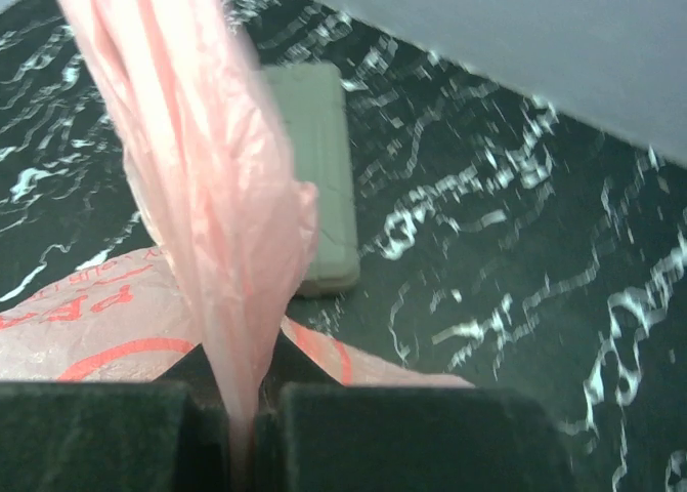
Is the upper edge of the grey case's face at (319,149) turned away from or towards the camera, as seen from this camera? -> Away from the camera.
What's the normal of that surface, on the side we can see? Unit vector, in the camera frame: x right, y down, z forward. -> (0.04, -0.43, -0.90)
